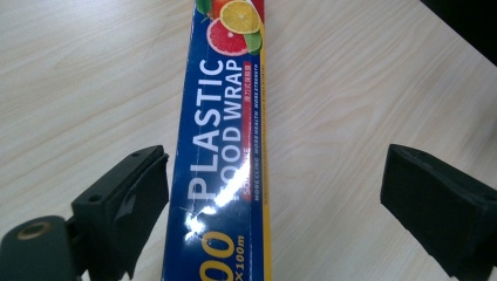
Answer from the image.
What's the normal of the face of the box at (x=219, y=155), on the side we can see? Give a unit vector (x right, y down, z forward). [0.12, -0.38, -0.92]
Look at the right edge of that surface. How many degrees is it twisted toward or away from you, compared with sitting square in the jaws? 7 deg away
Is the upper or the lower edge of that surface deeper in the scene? upper
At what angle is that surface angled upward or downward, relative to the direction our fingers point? 40 deg up
